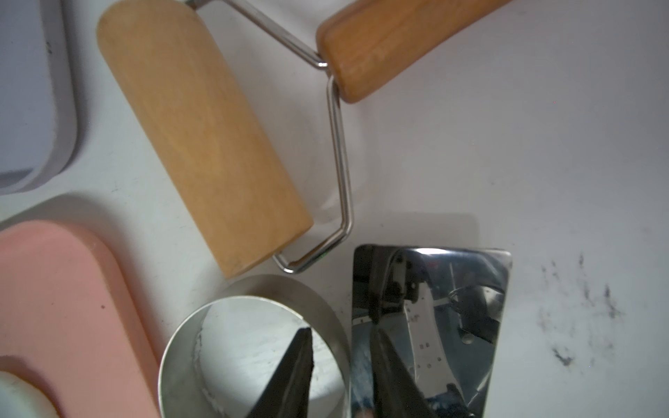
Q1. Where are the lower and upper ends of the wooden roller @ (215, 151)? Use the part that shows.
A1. (276, 251) and (123, 0)

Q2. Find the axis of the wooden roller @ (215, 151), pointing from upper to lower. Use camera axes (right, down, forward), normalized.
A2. x=0.54, y=0.84, z=0.02

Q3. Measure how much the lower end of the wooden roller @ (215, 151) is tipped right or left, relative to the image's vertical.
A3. right by 31 deg

